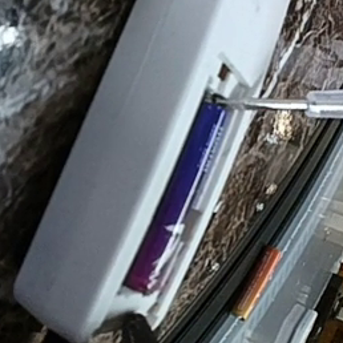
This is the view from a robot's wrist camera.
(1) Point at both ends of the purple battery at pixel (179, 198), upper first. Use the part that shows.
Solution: (215, 104) and (140, 292)
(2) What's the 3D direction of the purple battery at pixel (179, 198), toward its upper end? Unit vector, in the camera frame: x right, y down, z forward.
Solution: x=0.36, y=-0.93, z=0.00
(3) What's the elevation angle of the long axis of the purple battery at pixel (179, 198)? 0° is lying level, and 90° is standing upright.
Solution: 0 degrees
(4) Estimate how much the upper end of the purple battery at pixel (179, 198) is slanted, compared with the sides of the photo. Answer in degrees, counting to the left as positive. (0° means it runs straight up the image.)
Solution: -22
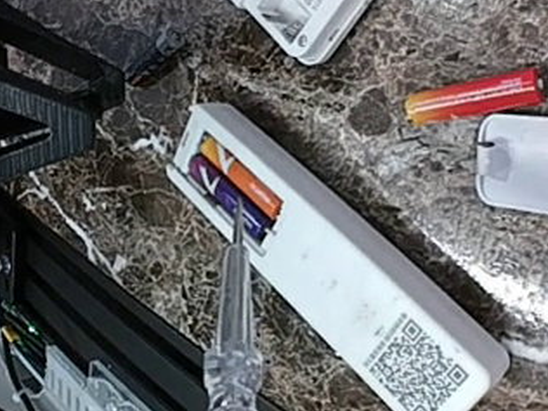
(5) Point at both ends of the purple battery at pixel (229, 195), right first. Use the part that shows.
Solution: (267, 229) and (190, 161)
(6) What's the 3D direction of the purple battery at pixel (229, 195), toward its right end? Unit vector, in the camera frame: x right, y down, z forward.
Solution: x=0.67, y=0.58, z=-0.47
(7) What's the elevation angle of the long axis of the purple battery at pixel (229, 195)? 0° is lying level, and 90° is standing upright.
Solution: 0 degrees
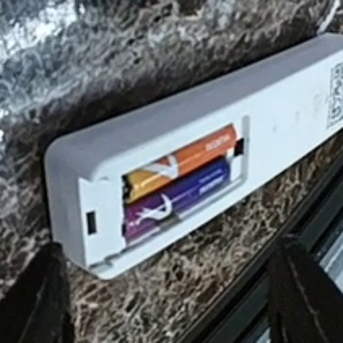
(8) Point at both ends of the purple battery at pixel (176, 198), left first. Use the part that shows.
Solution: (120, 228) and (230, 166)
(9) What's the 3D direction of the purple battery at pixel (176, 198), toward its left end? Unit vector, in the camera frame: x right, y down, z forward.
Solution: x=-0.68, y=0.36, z=-0.64
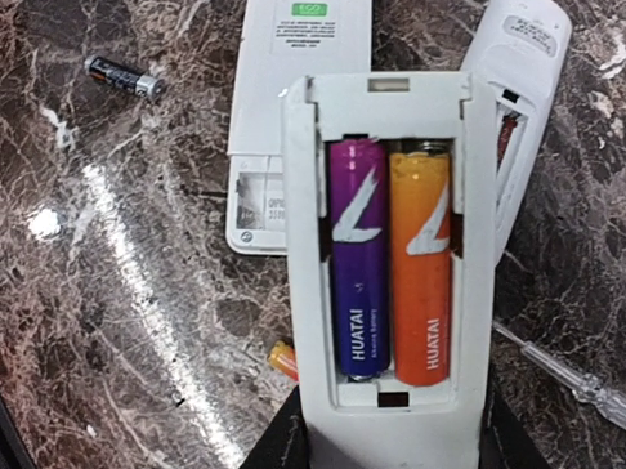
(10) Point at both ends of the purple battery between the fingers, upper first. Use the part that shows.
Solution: (355, 139) and (365, 379)
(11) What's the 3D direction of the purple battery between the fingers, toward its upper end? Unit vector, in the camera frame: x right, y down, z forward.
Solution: x=-0.05, y=-0.98, z=-0.20
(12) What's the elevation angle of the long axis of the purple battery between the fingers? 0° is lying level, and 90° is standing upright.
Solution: 18 degrees
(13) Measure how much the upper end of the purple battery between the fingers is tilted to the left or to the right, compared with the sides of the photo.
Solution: 2 degrees left
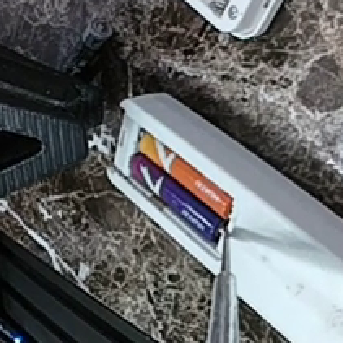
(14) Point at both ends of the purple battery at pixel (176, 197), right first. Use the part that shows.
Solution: (220, 235) and (131, 159)
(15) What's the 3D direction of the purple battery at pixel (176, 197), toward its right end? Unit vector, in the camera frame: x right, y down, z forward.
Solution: x=0.65, y=0.53, z=-0.54
